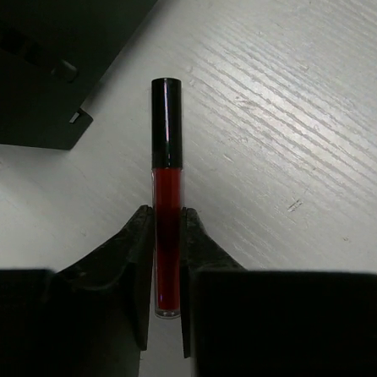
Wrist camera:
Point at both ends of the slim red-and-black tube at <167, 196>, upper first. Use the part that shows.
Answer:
<165, 78> and <168, 318>
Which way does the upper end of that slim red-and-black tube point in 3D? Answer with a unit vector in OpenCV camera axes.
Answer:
x=-0.01, y=-1.00, z=-0.03
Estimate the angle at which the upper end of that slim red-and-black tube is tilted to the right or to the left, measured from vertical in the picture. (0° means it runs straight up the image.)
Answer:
to the left by 1 degree
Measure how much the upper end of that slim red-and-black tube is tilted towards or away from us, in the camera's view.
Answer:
towards us by 3 degrees
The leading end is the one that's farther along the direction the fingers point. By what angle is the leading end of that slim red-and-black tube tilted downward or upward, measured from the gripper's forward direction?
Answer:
upward by 39 degrees
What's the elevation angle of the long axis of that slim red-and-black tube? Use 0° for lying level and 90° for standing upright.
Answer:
2 degrees
